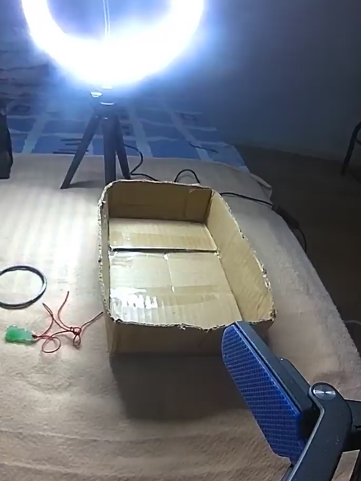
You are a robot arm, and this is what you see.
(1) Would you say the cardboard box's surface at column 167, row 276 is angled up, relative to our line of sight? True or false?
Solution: True.
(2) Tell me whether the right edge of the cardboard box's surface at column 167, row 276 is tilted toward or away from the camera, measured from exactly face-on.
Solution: Away.
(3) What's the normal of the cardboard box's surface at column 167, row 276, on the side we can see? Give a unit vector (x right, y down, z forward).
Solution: [0.19, -0.78, -0.59]
